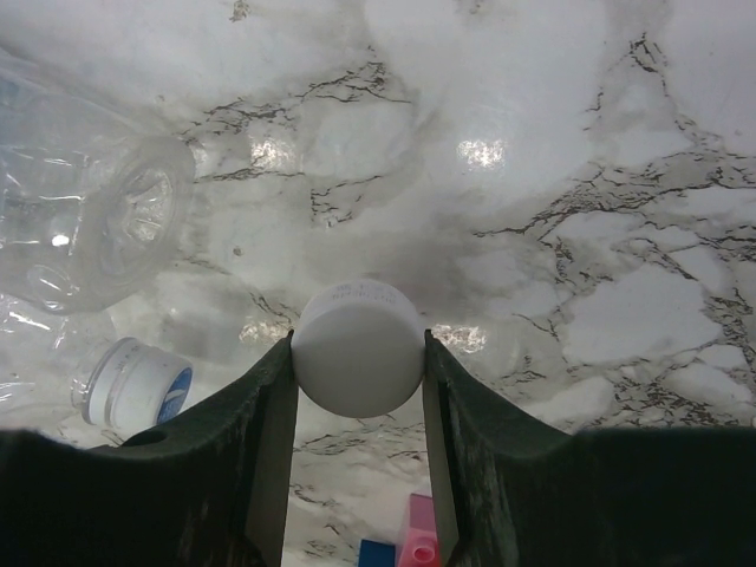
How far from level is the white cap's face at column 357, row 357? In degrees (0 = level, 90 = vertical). 9 degrees.
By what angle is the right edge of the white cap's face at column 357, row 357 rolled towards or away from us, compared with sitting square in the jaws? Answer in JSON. {"direction": "away", "degrees": 2}
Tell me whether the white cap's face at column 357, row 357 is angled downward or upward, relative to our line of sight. Down.
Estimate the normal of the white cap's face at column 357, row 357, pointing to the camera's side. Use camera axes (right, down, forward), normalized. x=0.02, y=0.17, z=-0.98
